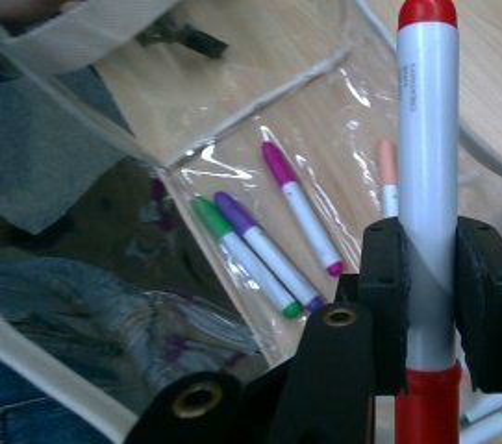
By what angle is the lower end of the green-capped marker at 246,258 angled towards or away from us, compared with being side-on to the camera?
22° towards
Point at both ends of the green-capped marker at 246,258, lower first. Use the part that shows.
296,316 and 193,198
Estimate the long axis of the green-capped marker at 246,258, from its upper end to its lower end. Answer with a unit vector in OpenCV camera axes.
[0.59, 0.69, -0.42]
